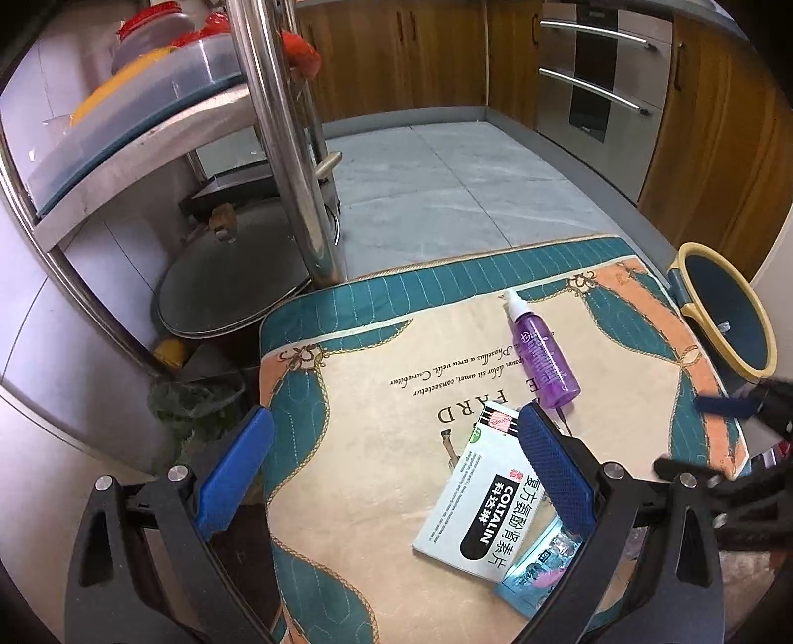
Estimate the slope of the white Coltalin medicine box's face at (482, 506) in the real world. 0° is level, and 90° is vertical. 1 deg
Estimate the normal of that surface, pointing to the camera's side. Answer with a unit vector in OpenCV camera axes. x=-0.09, y=-0.61, z=-0.78
